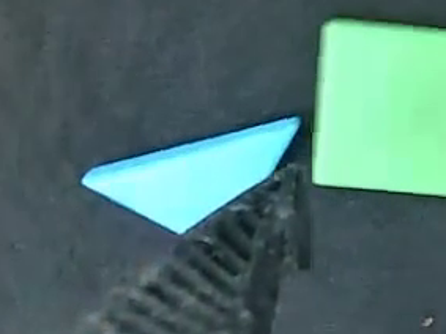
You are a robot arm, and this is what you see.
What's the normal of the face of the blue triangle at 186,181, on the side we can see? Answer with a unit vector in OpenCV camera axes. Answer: [-0.25, 0.34, -0.91]
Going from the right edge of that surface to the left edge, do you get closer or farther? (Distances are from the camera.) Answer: Farther.
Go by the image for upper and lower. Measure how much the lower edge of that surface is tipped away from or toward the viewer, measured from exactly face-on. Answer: 22 degrees away.
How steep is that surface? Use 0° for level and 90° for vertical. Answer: 5 degrees.
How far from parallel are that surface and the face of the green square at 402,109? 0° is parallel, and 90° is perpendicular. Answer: 7 degrees.
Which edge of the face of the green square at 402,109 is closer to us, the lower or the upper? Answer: Upper.
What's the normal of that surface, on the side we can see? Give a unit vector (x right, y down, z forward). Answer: [-0.12, 0.35, -0.93]
